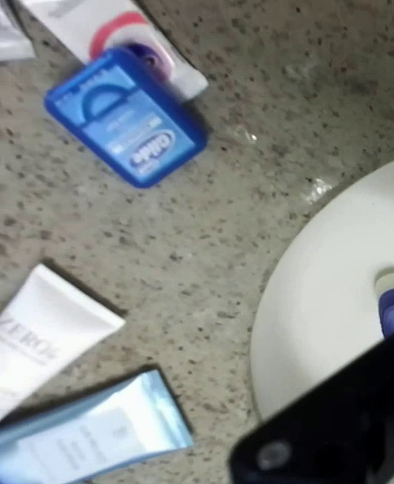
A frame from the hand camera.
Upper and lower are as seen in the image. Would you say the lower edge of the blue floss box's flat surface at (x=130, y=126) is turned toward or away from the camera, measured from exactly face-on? Away from the camera
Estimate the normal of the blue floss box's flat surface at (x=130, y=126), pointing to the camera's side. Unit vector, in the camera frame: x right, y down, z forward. (-0.05, 0.45, -0.89)
